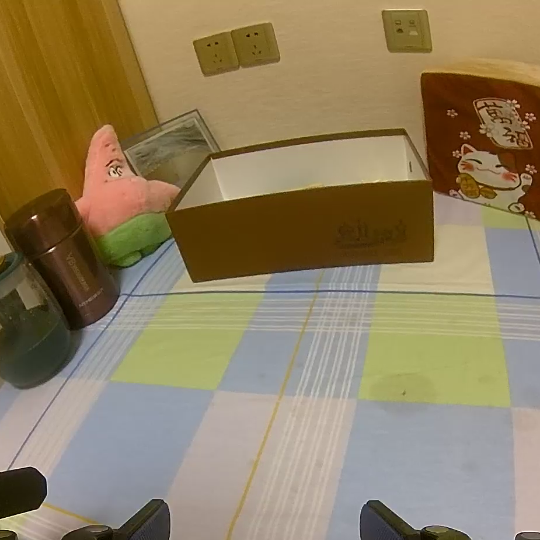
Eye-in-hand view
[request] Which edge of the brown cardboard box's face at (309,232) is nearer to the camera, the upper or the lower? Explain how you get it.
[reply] Normal (right, down, forward): x=-0.12, y=0.58, z=-0.81
Result: upper
